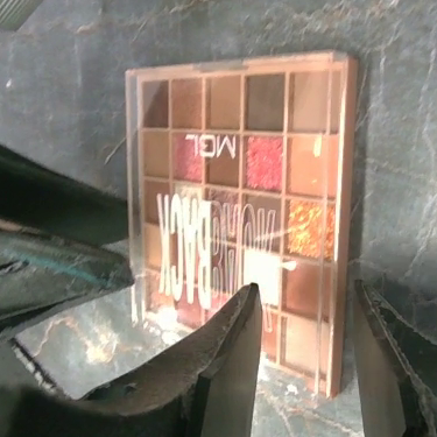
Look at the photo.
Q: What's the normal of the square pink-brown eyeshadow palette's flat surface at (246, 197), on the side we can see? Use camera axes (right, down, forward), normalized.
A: x=-0.74, y=0.09, z=-0.67
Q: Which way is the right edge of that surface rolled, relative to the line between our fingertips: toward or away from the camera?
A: Toward
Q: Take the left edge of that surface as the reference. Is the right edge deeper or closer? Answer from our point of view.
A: Closer
